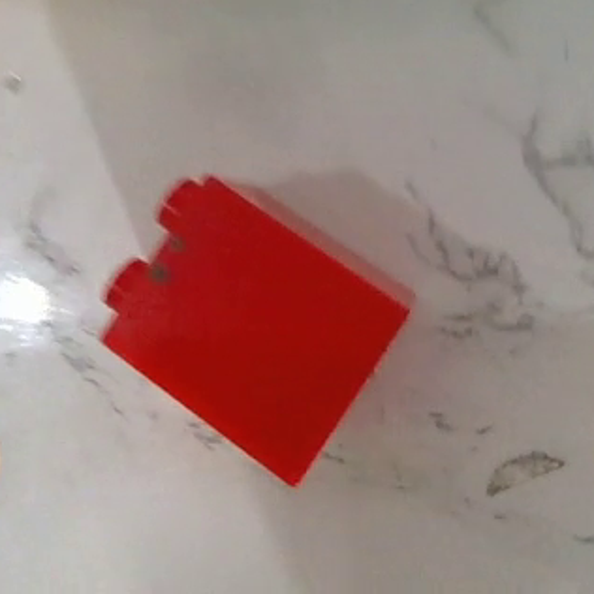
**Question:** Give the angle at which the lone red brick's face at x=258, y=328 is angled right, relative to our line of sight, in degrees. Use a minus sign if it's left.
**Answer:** -13

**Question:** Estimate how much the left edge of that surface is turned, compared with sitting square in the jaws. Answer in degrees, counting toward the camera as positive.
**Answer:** -7

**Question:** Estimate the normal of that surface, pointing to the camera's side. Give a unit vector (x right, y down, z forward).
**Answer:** x=-0.18, y=0.06, z=-0.98

